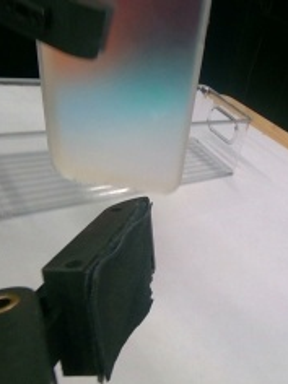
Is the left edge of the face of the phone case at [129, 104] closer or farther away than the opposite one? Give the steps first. Normal (right, down, forward): (-0.20, 0.58, -0.79)
Result: Farther away.
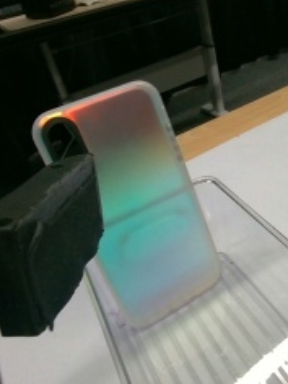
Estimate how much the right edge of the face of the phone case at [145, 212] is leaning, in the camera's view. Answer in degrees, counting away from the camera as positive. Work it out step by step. Normal (right, down, forward): (0.24, 0.21, -0.95)
Result: 15
